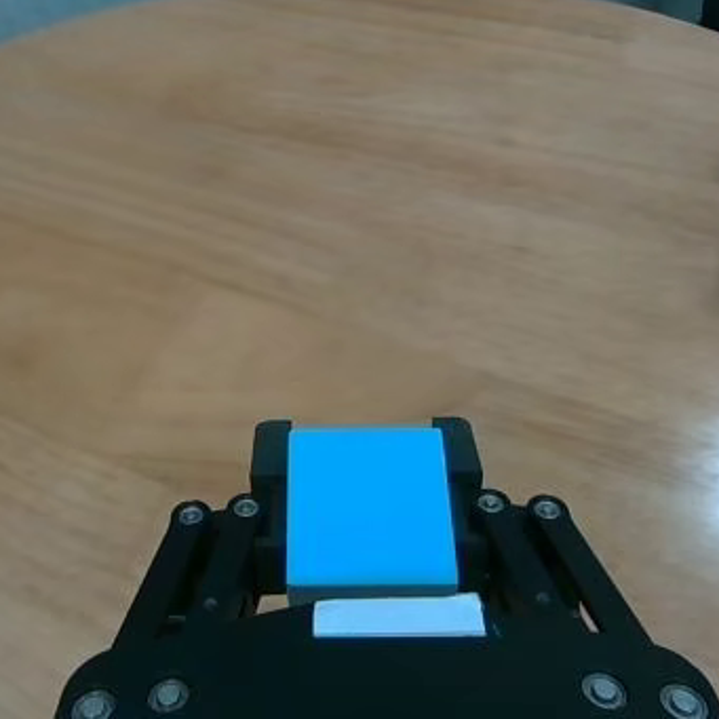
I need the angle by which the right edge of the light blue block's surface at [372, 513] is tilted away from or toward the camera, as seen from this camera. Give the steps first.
Normal (right, down, forward): (0.02, -0.67, -0.74)
Result: away from the camera by 2°
